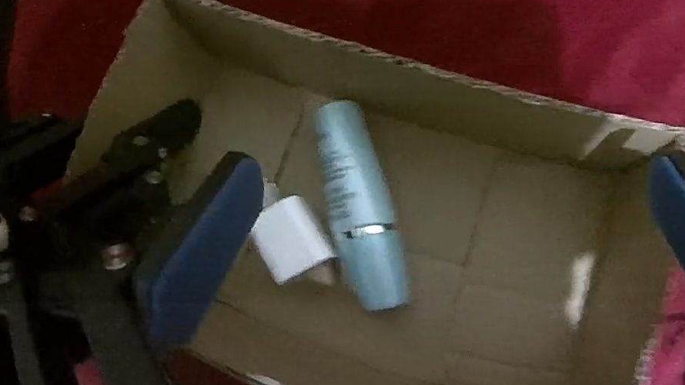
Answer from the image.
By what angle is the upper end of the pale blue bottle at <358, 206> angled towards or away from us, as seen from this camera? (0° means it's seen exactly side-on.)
8 deg away from us
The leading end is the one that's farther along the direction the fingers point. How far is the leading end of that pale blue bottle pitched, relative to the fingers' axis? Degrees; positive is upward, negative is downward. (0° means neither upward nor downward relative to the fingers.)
48
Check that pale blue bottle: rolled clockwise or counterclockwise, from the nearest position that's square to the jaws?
counterclockwise
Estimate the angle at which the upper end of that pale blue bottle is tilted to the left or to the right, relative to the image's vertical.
14 deg to the left
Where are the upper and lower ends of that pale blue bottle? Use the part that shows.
<335, 100> and <387, 311>
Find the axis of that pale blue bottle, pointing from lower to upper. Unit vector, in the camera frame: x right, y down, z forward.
[-0.20, -0.97, 0.16]
